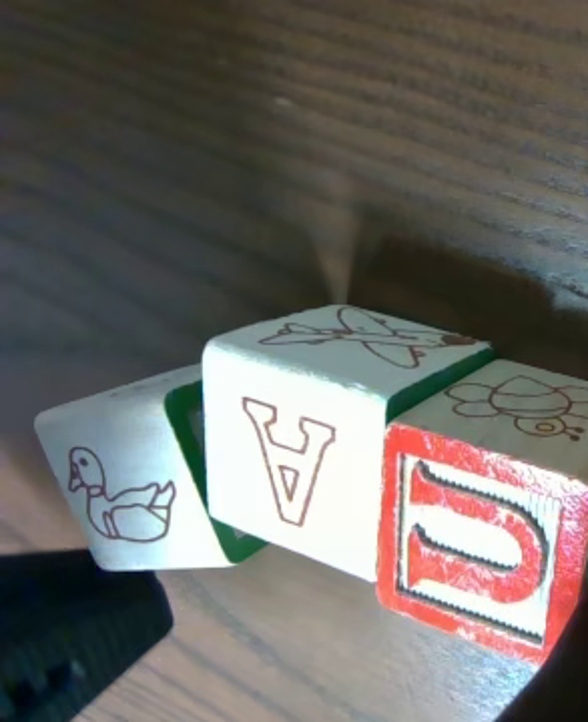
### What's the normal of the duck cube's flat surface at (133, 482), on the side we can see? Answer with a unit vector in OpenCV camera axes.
x=-0.63, y=0.27, z=-0.72

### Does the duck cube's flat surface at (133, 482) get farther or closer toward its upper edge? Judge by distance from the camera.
closer

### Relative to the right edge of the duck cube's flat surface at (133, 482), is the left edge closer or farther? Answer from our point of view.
farther

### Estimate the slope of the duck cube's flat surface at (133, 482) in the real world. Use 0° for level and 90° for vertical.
3 deg

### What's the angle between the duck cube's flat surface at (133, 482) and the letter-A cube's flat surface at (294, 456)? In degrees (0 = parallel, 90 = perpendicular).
3 deg

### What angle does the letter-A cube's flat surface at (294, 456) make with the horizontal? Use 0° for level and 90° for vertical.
3 deg

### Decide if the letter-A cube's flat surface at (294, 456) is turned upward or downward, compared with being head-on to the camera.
downward

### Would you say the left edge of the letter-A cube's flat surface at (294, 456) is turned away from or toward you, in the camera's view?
away from me

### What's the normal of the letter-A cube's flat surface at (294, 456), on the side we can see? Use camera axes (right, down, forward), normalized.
x=-0.67, y=0.23, z=-0.71

